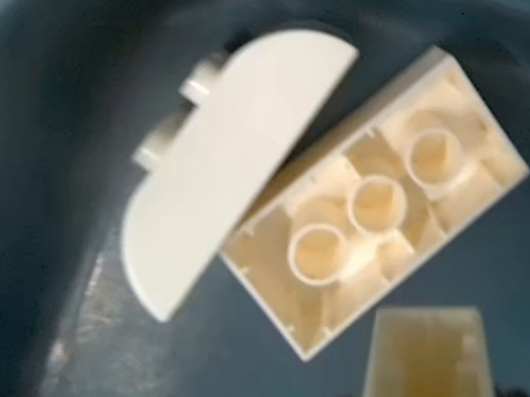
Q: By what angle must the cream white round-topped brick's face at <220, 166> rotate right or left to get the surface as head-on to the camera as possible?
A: Turn it 5° right.
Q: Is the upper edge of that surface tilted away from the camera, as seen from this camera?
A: Nope.
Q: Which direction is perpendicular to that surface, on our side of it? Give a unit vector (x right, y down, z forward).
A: x=-0.02, y=0.28, z=-0.96
